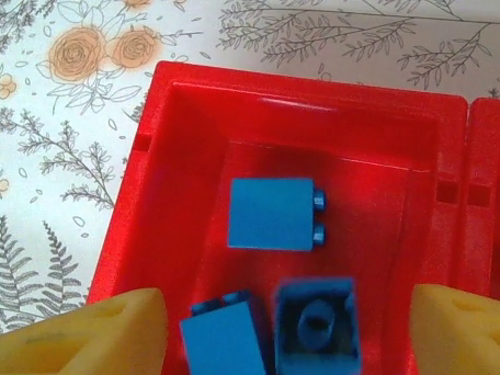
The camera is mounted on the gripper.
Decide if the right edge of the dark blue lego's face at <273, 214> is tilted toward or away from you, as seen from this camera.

toward

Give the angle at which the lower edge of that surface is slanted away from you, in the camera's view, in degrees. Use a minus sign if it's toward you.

-5

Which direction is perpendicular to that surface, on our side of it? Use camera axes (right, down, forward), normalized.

x=-0.22, y=-0.15, z=-0.96

